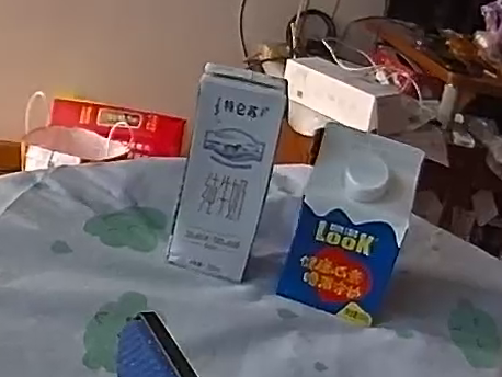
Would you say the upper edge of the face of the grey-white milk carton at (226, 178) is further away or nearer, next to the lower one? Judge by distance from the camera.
nearer
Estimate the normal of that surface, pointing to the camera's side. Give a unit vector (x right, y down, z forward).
[-0.08, 0.38, -0.92]
